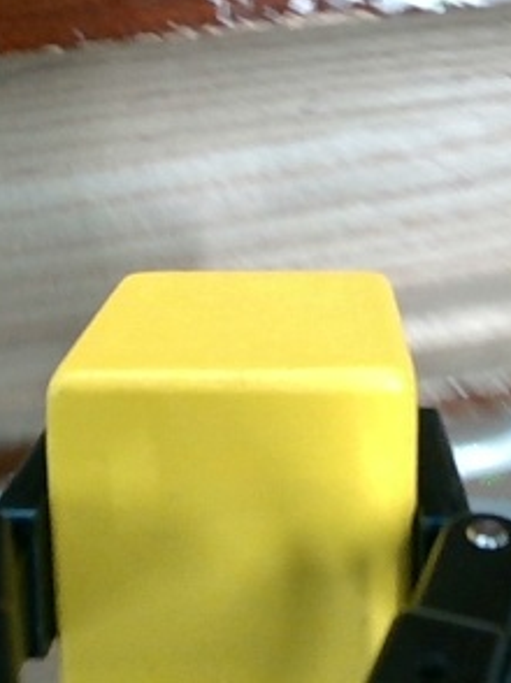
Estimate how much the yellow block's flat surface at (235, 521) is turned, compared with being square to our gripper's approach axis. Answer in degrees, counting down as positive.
-2
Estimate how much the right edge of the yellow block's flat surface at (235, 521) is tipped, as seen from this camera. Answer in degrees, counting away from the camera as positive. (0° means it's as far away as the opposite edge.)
-3
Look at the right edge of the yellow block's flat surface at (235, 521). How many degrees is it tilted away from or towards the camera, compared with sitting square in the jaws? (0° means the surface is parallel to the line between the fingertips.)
Away by 1 degree
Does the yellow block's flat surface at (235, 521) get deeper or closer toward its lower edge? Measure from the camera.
Deeper
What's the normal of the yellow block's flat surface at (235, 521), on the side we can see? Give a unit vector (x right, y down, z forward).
[-0.04, 0.32, -0.95]
